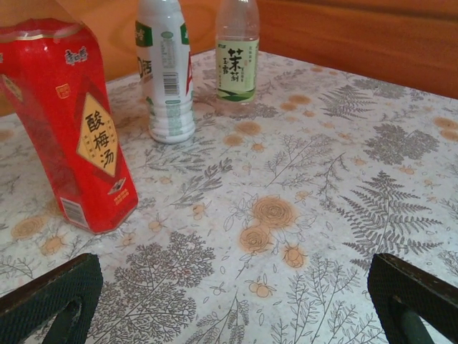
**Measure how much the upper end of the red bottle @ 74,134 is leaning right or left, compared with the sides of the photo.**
21 degrees left.

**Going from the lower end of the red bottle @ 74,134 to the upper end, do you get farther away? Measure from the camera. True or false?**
False.

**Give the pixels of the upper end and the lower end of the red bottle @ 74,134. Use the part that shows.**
30,19 and 110,230

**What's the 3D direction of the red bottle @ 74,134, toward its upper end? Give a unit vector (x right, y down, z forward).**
(-0.02, -0.81, -0.58)

